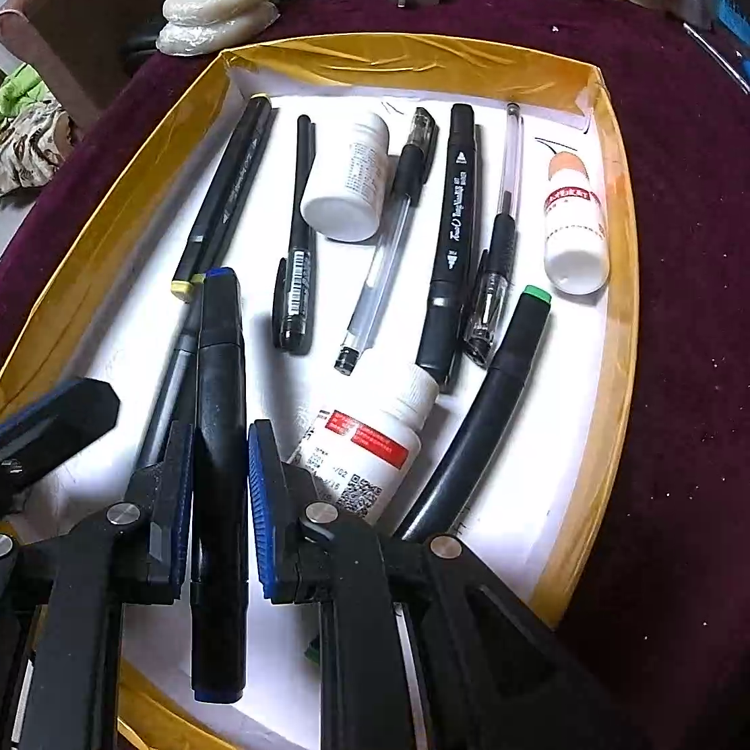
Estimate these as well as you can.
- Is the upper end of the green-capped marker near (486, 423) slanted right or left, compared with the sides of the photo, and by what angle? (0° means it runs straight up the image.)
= right by 26 degrees
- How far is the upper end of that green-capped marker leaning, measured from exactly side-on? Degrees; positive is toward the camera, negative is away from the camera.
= -16
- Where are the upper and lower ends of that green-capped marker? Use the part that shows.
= (540, 289) and (412, 547)
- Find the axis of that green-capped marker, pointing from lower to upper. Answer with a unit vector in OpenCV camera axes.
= (0.50, -0.84, 0.21)
